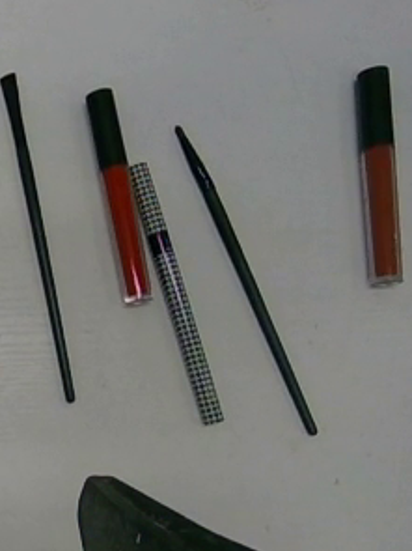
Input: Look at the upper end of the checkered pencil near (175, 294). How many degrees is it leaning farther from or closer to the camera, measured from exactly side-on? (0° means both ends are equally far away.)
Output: farther from the camera by 5 degrees
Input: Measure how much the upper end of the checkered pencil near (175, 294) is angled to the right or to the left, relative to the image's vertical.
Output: to the left by 17 degrees
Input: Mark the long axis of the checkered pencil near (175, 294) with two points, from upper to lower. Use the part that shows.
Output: (136, 164) and (213, 423)
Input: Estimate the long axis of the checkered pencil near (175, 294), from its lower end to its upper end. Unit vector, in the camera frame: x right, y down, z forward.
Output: x=-0.29, y=-0.95, z=0.10
